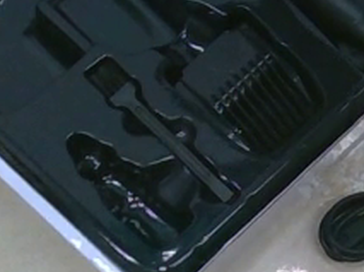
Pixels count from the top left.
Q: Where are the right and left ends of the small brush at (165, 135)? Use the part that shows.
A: (230, 200) and (94, 65)
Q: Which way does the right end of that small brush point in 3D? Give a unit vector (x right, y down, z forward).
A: [0.67, 0.66, -0.34]
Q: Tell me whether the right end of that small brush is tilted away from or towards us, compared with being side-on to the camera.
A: Towards us
